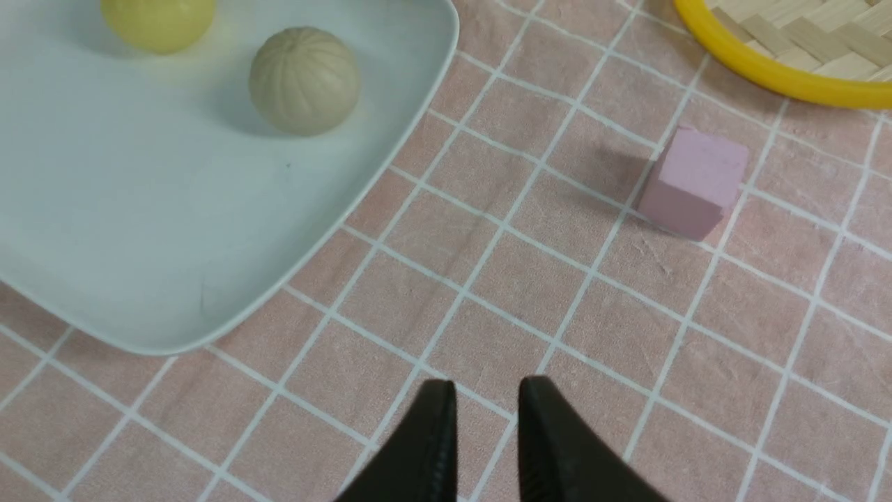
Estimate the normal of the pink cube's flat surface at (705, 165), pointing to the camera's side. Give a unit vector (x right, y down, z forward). x=0.02, y=-0.42, z=-0.91
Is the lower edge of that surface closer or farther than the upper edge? Closer
